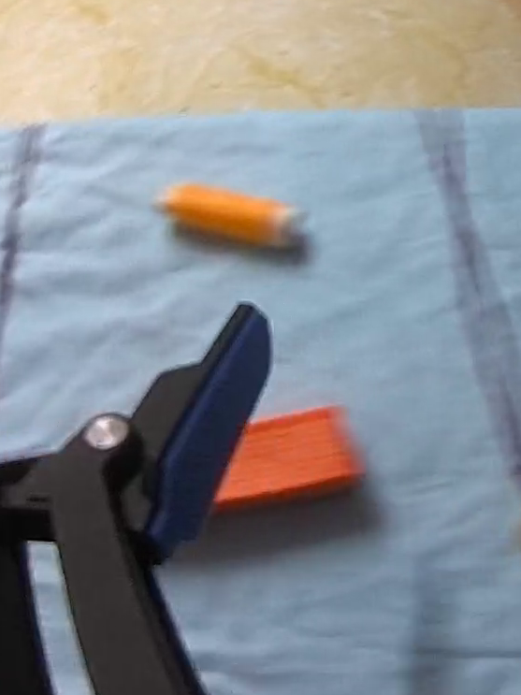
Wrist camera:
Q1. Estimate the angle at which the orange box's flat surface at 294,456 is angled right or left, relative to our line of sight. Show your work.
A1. Normal (right, down, forward): x=-0.07, y=-0.43, z=-0.90
Result: left by 2 deg

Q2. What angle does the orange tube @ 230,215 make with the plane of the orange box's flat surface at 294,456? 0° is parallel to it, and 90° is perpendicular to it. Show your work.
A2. Ends: right 301,231; left 159,197
Axis, left to right (right, down, forward): x=0.95, y=0.23, z=-0.22
Other normal: x=-0.07, y=-0.43, z=-0.90
Result: 2 deg

